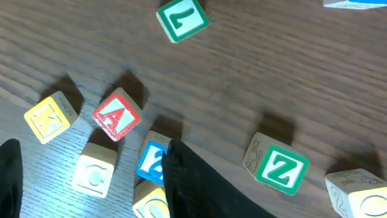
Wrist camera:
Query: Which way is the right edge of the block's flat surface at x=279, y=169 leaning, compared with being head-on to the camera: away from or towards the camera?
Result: Away from the camera
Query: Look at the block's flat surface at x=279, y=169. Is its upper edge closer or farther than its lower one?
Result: Closer
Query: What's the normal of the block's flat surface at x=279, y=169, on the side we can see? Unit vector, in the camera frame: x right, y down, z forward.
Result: x=0.13, y=0.21, z=-0.97
